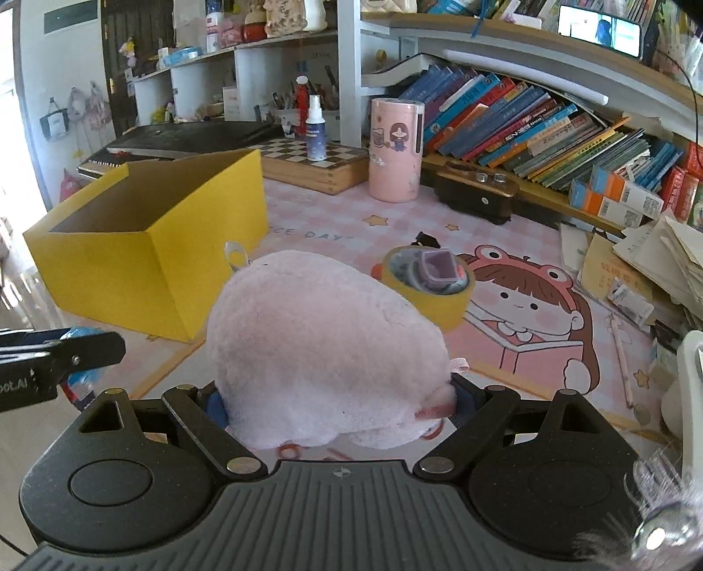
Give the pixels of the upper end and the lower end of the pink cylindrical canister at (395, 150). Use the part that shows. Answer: (399, 99) and (391, 202)
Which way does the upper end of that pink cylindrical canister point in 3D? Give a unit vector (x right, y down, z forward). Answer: (0.03, -0.80, -0.59)
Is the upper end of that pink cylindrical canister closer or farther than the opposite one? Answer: Closer.
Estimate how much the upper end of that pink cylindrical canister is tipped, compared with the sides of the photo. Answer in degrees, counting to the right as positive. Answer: 4
